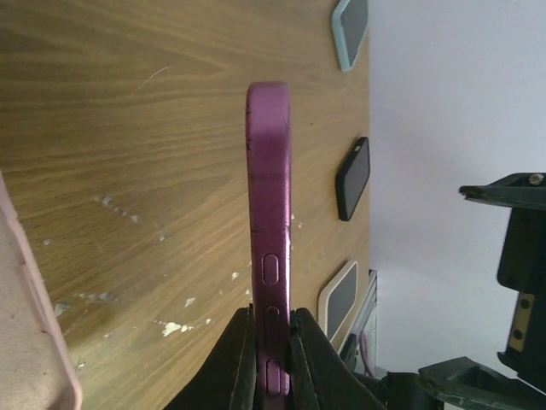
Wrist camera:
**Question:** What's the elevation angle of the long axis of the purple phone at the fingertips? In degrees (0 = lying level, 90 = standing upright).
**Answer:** 1°

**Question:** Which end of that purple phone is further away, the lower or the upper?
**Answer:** The lower end

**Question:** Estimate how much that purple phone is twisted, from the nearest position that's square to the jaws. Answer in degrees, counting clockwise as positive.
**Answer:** 1

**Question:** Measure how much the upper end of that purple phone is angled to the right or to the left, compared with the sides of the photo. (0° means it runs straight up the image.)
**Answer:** 0°

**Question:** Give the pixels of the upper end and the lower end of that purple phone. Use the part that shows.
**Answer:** (271,83) and (272,409)

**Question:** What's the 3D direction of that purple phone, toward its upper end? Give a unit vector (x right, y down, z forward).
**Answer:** (0.00, -0.98, -0.18)

